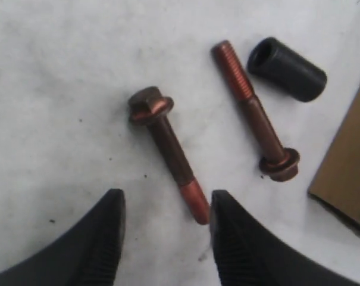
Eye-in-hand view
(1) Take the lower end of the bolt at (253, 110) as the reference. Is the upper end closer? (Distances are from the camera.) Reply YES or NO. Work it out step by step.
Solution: Ends: upper (219, 43); lower (288, 179)
Axis, lower to upper (right, down, forward): (-0.50, -0.77, -0.40)
Result: YES
